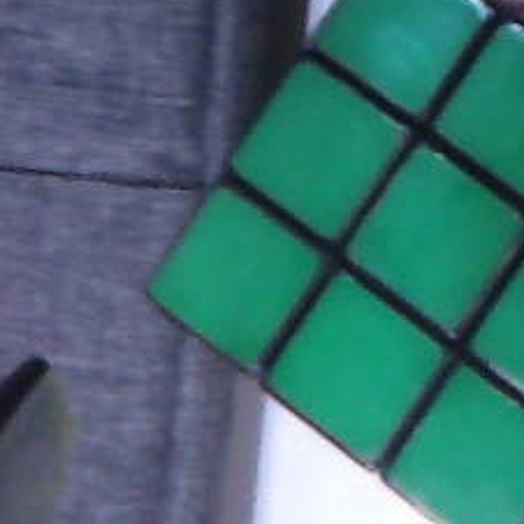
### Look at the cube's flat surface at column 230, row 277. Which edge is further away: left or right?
left

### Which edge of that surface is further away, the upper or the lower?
lower

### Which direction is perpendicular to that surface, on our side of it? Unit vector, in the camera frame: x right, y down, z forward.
(-0.46, 0.18, -0.87)

